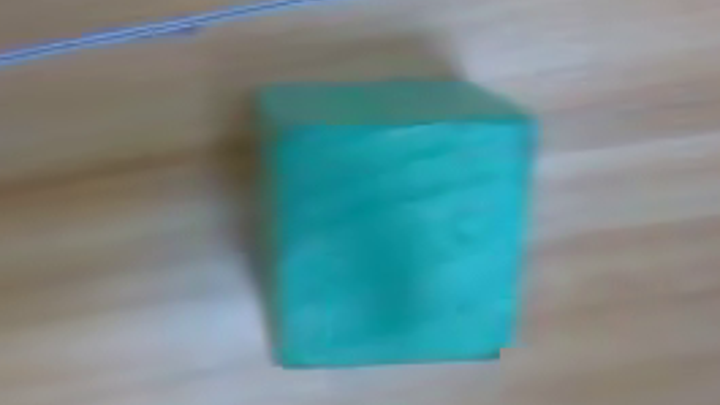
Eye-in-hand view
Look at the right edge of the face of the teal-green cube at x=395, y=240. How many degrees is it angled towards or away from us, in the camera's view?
12 degrees away from us

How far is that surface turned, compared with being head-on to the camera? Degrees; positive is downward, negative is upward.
15

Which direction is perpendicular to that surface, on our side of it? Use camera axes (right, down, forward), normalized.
[0.17, 0.21, -0.96]

